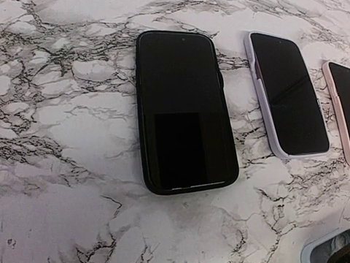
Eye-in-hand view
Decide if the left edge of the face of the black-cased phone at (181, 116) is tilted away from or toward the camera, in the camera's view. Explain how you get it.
Normal (right, down, forward): x=0.20, y=-0.35, z=-0.91
Result: Toward
